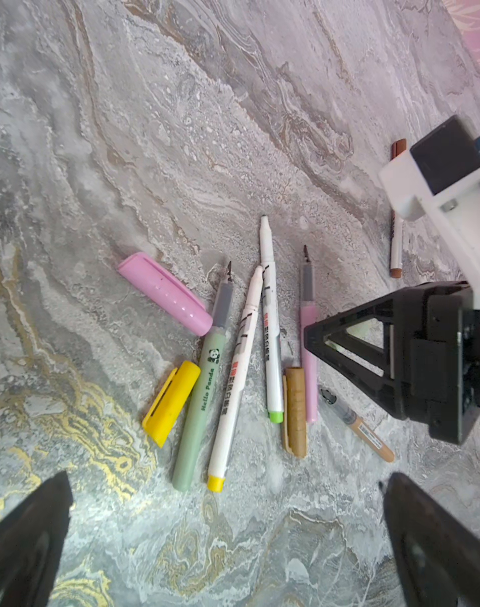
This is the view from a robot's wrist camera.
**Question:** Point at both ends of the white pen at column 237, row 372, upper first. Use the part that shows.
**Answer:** column 260, row 265 and column 212, row 491

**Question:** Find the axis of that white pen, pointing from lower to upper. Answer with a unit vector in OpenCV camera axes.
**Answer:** [0.22, -0.94, 0.27]

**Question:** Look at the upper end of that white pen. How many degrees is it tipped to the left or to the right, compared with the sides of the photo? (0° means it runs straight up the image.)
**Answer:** right by 12°

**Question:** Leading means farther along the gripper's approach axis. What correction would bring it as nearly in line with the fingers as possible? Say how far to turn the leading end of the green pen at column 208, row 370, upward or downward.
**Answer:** turn it down by 48°

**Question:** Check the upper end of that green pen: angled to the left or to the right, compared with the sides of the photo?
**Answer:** right

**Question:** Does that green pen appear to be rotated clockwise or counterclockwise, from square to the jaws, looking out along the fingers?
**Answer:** CW

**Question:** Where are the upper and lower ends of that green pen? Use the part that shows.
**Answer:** column 232, row 263 and column 180, row 490

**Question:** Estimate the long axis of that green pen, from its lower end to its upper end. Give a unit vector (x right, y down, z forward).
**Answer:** [0.22, -0.94, 0.26]

